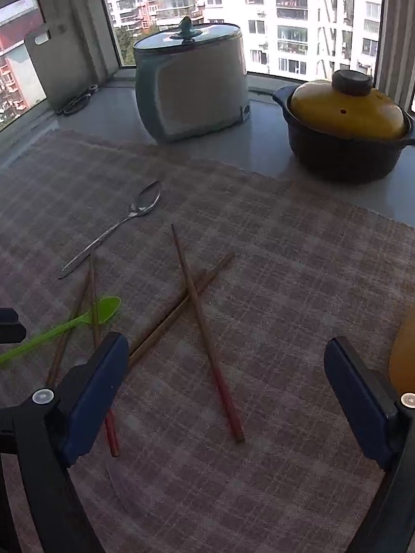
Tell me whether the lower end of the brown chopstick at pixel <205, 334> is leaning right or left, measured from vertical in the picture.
Right.
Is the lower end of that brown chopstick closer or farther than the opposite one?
Closer.
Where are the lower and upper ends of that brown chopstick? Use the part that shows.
<241, 442> and <172, 223>
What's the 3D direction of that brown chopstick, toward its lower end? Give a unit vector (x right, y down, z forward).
x=0.27, y=0.79, z=-0.55
